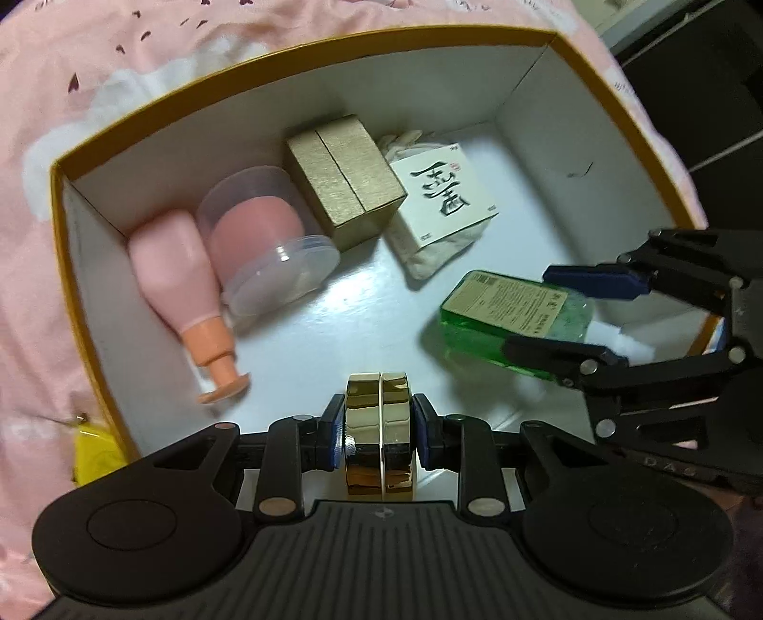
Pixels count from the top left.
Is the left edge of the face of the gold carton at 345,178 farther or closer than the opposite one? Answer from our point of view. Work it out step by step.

Normal (right, down, forward): (0.28, -0.13, -0.95)
Result: closer

